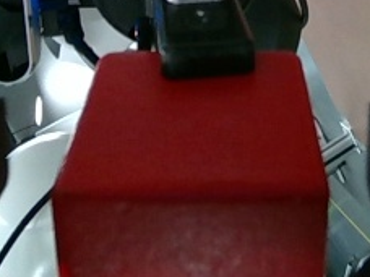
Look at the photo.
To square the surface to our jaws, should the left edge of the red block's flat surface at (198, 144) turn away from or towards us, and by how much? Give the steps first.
Normal (right, down, forward): x=-0.06, y=-0.75, z=-0.66
Line between the fingertips: x=1.00, y=0.00, z=-0.07
Result: turn it 1° towards us

